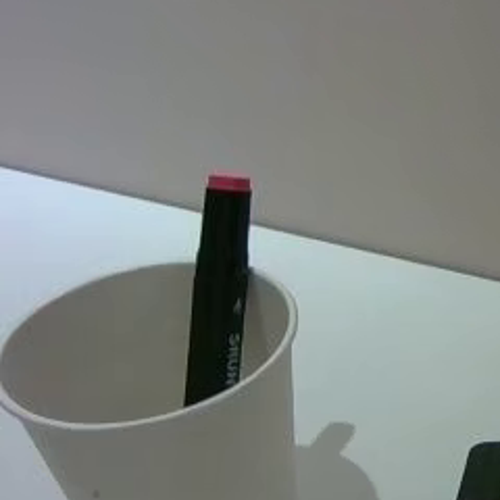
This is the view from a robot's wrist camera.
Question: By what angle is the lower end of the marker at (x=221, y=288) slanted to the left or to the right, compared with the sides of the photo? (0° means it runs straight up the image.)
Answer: 5 degrees to the left.

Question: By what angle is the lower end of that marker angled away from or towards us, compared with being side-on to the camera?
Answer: 6 degrees away from us.

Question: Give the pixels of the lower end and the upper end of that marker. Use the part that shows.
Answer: (x=211, y=404) and (x=231, y=175)

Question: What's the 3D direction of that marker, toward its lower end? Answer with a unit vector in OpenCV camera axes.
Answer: x=-0.07, y=1.00, z=0.07

